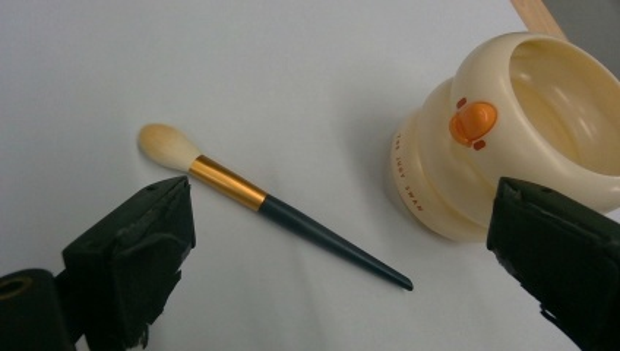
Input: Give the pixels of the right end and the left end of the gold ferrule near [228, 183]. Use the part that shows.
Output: [262, 203] and [192, 162]
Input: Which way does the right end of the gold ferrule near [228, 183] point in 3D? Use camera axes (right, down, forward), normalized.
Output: (0.86, 0.51, 0.06)
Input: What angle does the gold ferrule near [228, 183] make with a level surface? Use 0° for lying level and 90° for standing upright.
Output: 1°
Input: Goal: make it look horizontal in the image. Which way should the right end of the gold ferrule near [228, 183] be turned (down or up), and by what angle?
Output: turn it up by 30°
